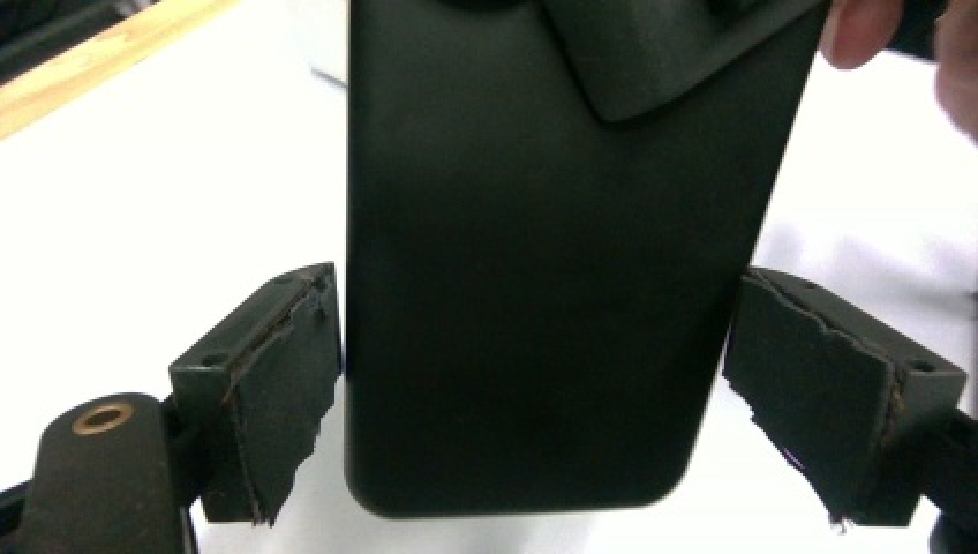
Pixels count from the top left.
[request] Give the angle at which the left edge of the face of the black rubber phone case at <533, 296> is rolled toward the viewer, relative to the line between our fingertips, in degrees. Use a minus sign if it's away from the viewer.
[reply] 5
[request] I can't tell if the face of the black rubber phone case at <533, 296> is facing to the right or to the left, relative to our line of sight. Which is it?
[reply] Right.
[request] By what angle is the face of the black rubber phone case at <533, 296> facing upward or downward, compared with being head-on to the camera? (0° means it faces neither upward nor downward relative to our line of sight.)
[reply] Down by 22°.
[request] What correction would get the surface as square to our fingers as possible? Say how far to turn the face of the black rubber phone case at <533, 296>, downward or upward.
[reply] Turn it up by 2°.
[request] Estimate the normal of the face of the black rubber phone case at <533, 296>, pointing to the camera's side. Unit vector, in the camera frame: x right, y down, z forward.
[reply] x=0.09, y=0.33, z=-0.94
